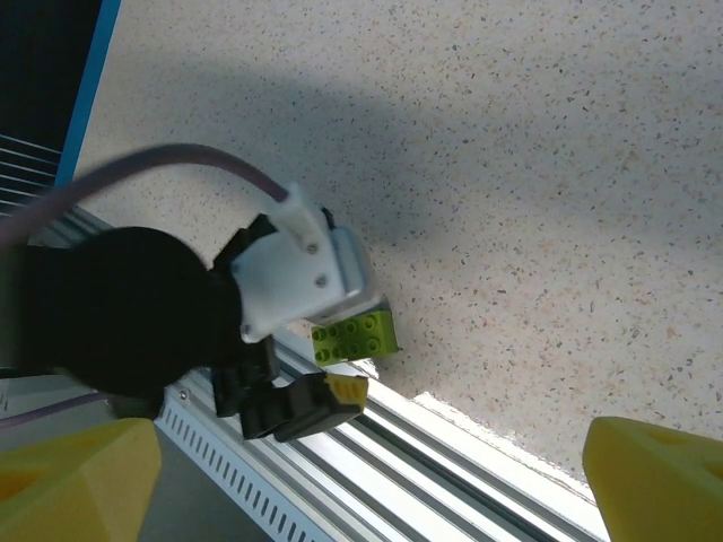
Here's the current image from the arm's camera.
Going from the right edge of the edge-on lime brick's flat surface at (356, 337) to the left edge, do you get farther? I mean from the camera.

yes

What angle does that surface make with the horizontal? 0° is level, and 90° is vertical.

5 deg

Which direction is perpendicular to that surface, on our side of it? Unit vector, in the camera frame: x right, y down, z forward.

x=-0.49, y=-0.03, z=-0.87

